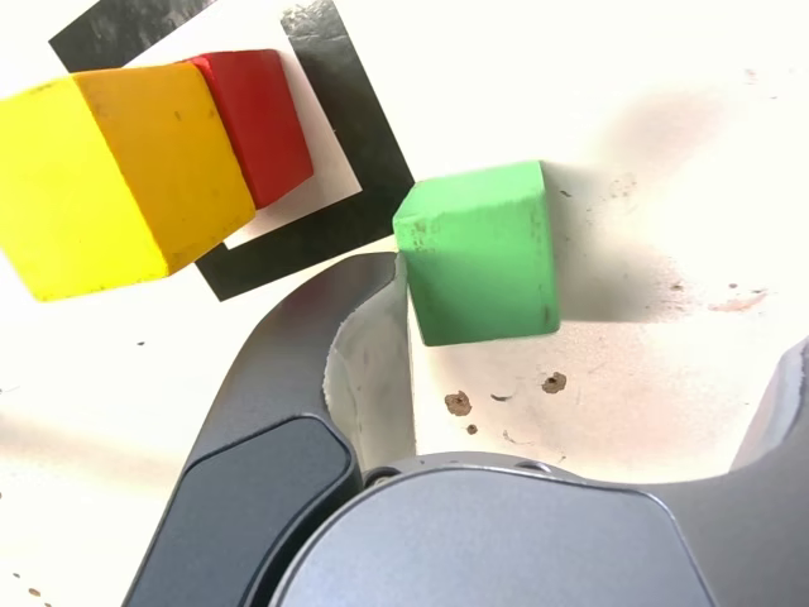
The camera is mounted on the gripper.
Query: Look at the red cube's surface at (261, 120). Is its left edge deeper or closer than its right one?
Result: Closer
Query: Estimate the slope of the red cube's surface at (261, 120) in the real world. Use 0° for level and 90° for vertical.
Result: 89°
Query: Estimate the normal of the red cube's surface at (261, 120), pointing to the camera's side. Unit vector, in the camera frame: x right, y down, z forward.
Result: (0.95, -0.11, -0.29)
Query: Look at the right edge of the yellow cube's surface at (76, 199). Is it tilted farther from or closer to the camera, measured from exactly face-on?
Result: Closer
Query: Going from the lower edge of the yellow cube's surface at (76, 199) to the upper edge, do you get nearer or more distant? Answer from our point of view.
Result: Nearer
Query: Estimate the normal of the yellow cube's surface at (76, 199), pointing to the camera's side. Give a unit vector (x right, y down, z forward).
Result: (-0.16, 0.47, -0.87)
